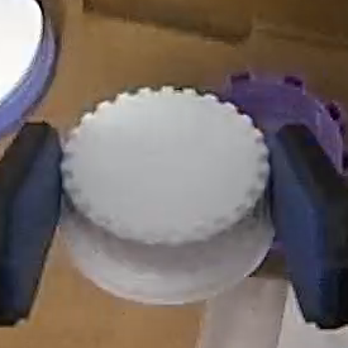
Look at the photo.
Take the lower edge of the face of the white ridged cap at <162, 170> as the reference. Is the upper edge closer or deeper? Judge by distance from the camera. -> Deeper
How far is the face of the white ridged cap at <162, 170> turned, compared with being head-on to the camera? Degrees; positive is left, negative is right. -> 2
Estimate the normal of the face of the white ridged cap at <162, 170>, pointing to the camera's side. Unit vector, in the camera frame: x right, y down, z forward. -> (-0.02, -0.63, -0.77)
